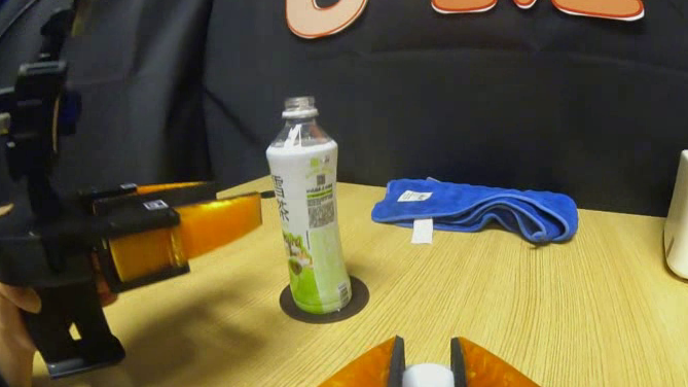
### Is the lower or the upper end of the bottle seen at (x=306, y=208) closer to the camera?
Upper.

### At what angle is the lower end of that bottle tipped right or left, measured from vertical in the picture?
8° right.

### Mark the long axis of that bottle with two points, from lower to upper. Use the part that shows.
(x=328, y=317) and (x=297, y=97)

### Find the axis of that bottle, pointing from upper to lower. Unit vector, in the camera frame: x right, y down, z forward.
(0.08, 0.96, 0.26)

